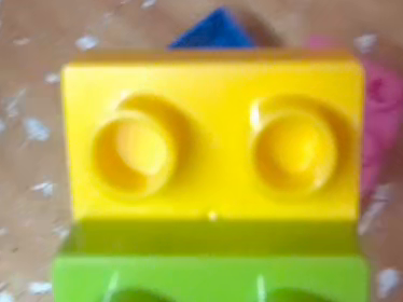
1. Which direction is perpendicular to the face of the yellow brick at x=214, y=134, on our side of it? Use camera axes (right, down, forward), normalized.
[-0.09, 0.17, -0.98]
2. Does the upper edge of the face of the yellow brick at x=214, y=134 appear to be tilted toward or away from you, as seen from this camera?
Toward.
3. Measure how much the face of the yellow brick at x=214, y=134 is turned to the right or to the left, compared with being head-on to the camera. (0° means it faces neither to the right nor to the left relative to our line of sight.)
Left by 4 degrees.
